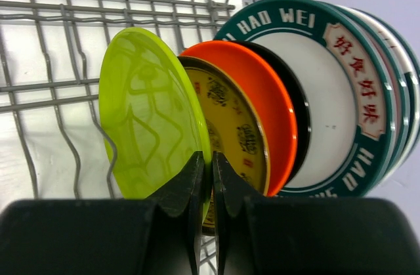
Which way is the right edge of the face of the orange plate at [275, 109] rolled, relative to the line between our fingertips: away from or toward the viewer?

Toward the viewer.

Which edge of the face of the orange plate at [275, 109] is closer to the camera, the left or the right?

The right edge.

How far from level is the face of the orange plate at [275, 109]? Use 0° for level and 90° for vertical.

75°.

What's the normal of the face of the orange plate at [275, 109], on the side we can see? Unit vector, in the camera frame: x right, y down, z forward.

[-0.60, 0.19, -0.78]

